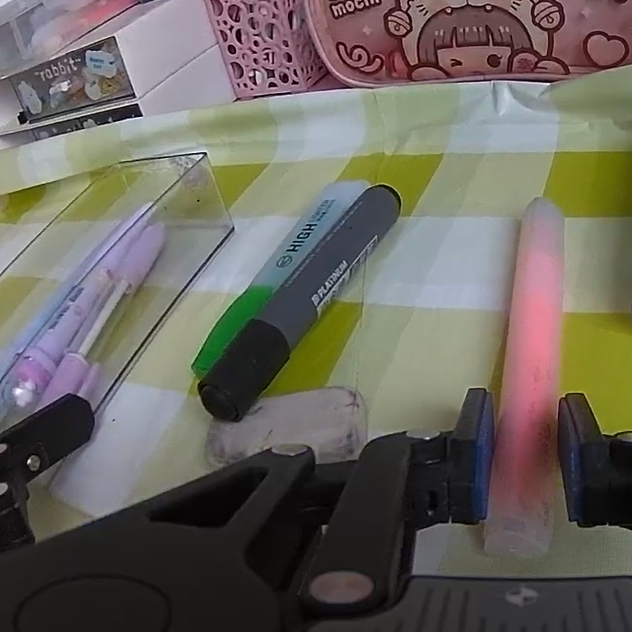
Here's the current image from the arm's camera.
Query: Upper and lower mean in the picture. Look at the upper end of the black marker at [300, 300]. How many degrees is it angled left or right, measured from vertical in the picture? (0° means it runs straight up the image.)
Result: right by 38 degrees
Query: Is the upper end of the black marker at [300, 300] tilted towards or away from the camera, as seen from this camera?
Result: away from the camera
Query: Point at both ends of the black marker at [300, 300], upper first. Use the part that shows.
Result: [391, 187] and [214, 416]
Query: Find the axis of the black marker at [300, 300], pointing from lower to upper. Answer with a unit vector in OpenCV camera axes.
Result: [0.49, -0.66, 0.57]
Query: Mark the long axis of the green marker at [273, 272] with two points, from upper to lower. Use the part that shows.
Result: [359, 175] and [193, 372]
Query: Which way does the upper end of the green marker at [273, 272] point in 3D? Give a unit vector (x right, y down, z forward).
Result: [0.50, -0.68, 0.54]
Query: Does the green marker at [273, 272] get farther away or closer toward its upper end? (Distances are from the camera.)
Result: farther away
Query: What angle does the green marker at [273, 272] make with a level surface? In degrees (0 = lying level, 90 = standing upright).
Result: 1 degree
